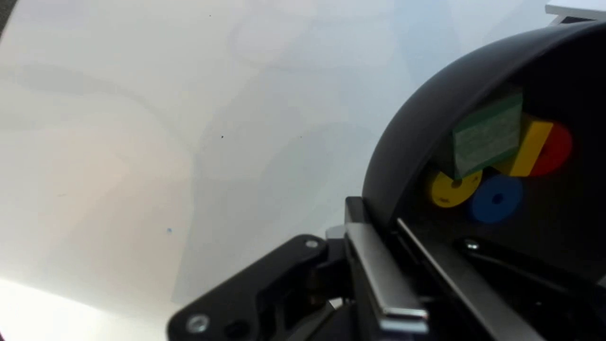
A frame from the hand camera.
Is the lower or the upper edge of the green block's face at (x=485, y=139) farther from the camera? the lower edge
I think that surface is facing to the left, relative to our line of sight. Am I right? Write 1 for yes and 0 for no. 0
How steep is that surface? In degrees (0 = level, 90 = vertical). 4 degrees
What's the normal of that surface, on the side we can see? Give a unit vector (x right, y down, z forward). x=0.32, y=0.51, z=-0.80
